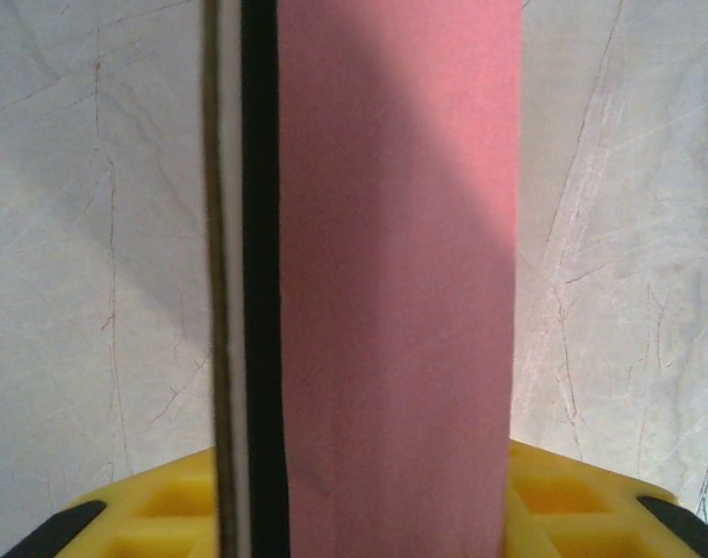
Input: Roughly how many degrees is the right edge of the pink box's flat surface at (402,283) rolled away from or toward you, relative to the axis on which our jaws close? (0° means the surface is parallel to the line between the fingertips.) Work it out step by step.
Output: Normal (right, down, forward): x=0.00, y=0.10, z=-1.00
Line between the fingertips: x=1.00, y=-0.01, z=-0.03
Result: 2° away from me.
